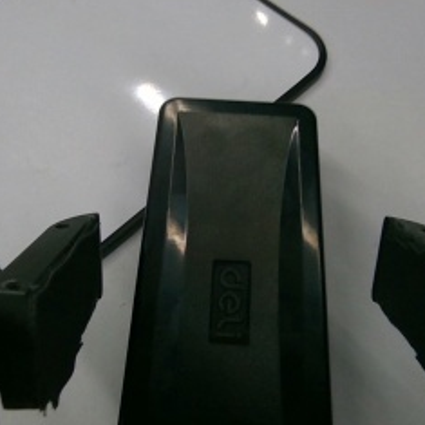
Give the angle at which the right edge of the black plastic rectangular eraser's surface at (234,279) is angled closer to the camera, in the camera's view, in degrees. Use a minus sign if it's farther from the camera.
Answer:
-3
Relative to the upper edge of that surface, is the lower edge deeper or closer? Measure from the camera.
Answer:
Closer.
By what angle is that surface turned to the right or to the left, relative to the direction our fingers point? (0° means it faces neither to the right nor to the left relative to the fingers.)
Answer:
3 degrees to the left.
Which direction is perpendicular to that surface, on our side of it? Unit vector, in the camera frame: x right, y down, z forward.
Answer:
[0.00, -0.40, -0.92]
